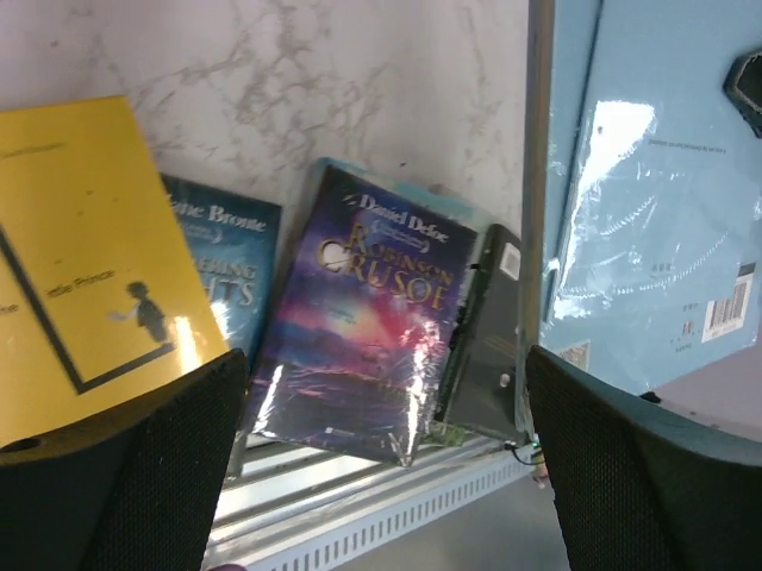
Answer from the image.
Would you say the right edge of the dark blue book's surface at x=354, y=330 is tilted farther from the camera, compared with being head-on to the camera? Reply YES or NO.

YES

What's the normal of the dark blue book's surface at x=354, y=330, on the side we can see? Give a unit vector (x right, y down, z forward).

x=0.39, y=-0.01, z=-0.92

